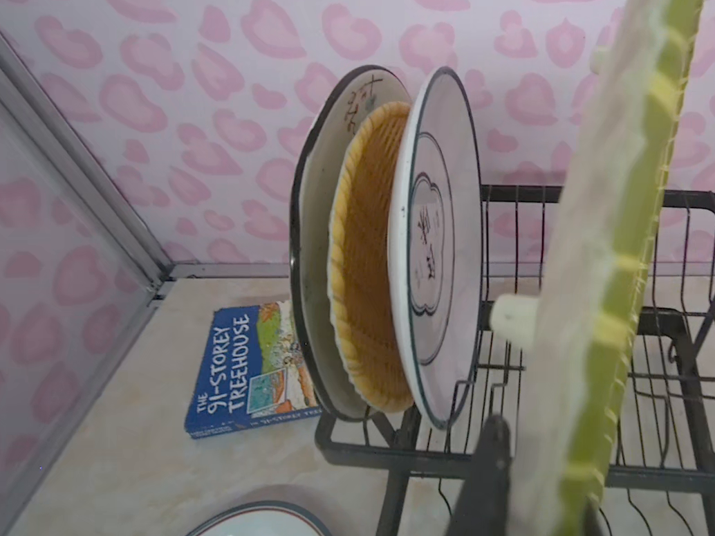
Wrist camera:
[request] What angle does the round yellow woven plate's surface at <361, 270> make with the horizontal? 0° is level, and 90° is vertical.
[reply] 83 degrees
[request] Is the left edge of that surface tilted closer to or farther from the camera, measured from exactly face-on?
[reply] closer
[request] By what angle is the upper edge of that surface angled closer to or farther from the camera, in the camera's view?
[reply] closer by 1 degree
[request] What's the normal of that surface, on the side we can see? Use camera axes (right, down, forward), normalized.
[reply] (0.86, 0.01, -0.51)
